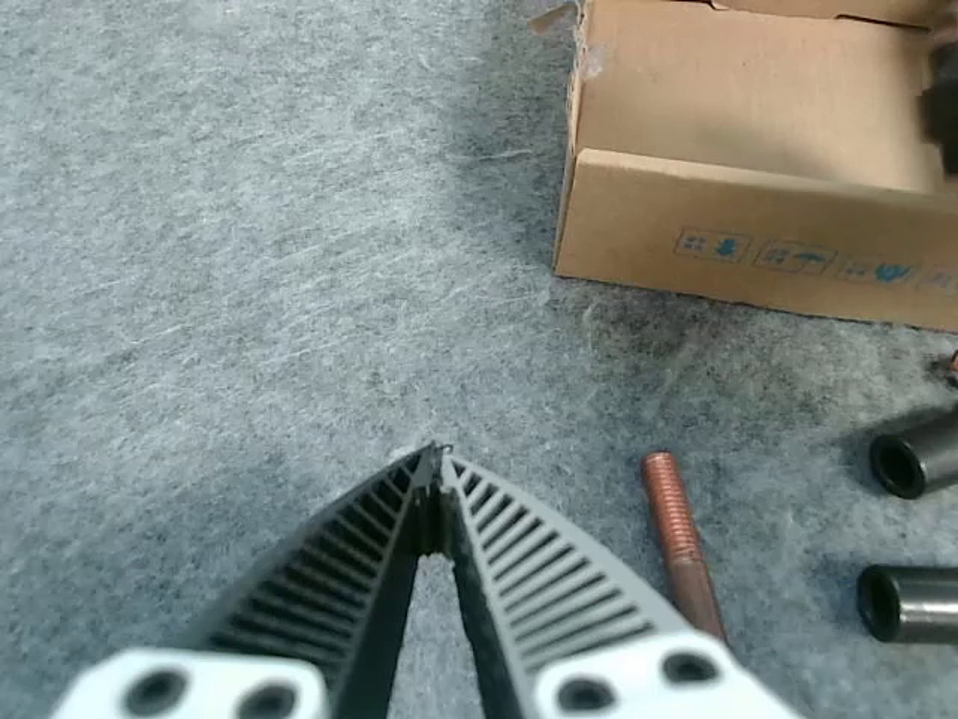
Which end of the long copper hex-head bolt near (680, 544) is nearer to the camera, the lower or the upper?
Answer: Lower
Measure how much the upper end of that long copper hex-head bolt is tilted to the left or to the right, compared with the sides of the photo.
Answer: Left by 16 degrees
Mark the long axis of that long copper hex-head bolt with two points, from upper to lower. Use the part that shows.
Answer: (654, 453) and (708, 645)
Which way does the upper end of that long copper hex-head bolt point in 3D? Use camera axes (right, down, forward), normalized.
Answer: (-0.12, -0.83, 0.54)
